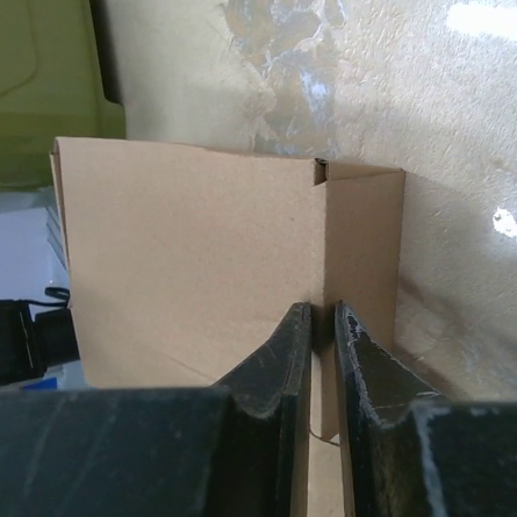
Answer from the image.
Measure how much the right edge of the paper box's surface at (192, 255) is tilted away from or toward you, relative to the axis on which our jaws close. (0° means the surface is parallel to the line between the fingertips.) 39° toward
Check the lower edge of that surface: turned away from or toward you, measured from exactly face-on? Away
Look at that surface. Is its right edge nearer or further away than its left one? Nearer
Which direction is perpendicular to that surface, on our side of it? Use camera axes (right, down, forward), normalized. [-0.74, 0.19, -0.64]
